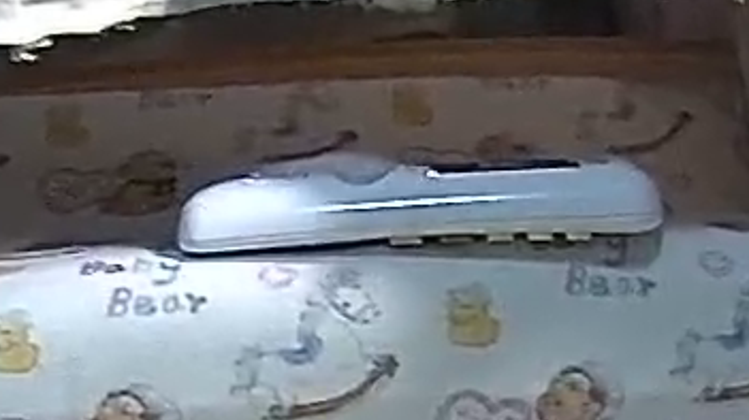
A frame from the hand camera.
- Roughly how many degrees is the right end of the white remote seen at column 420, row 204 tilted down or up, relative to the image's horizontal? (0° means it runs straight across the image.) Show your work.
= Ends: right column 664, row 204; left column 175, row 215
Result: up by 1°
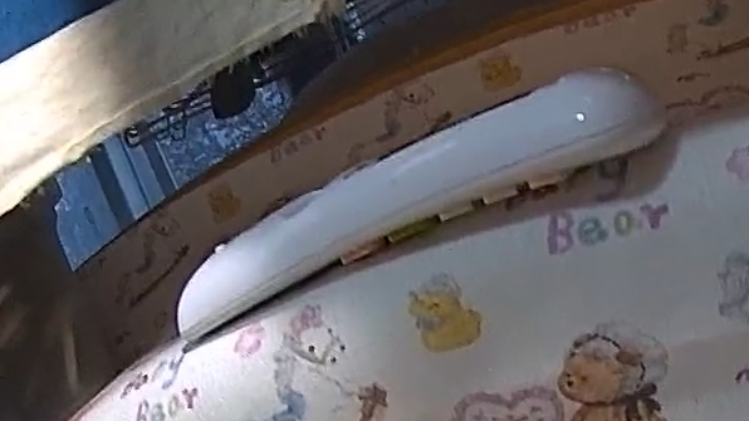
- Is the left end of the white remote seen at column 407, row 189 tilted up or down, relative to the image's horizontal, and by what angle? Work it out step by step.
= Ends: left column 172, row 319; right column 659, row 98
Result: down by 24°
